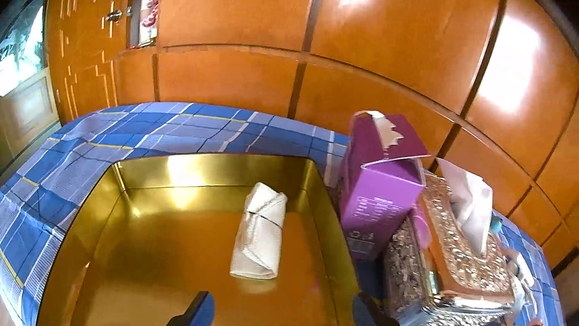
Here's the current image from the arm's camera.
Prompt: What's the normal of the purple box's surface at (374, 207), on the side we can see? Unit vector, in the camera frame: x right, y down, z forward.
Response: (-0.12, 0.52, -0.85)

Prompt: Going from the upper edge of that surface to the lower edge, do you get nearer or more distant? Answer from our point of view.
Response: More distant.

